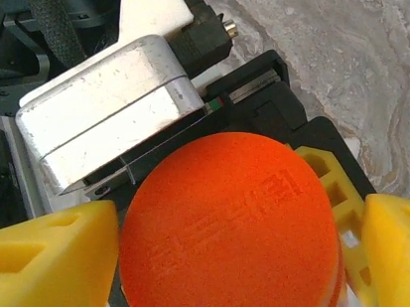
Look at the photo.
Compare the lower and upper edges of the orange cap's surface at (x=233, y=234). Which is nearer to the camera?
the lower edge
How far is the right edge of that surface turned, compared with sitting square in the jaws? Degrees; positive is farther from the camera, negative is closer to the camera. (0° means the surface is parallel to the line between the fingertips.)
-10
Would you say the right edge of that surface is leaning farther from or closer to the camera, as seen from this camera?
closer to the camera
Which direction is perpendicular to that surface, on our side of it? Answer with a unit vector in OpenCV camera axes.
[-0.25, -0.38, -0.89]
